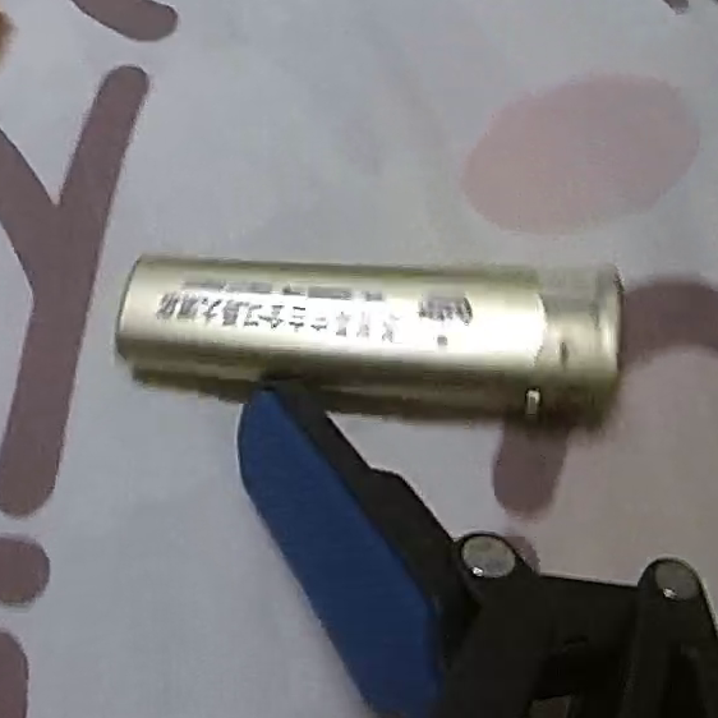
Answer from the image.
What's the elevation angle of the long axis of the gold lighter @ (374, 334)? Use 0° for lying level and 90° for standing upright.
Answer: 0 degrees
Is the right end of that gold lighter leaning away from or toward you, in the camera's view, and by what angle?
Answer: toward me by 6 degrees
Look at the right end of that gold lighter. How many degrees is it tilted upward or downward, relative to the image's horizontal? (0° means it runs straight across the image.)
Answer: downward by 6 degrees
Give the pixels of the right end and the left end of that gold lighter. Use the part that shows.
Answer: (622, 354) and (120, 303)
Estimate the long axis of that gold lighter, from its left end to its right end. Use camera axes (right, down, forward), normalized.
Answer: [0.98, 0.14, -0.11]
